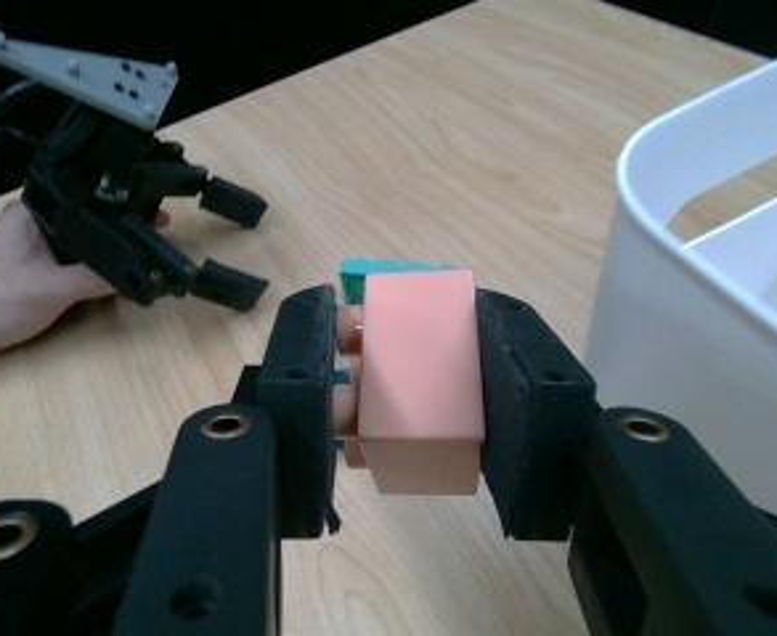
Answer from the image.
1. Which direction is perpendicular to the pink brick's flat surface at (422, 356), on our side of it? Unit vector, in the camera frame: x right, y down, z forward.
(-0.05, -0.50, -0.86)
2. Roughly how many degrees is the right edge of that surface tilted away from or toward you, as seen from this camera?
0°.
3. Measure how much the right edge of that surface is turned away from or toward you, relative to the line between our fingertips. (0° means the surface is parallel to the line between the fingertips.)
6° toward me.
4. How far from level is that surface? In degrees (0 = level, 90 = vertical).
11°.
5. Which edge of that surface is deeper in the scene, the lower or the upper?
The upper edge.
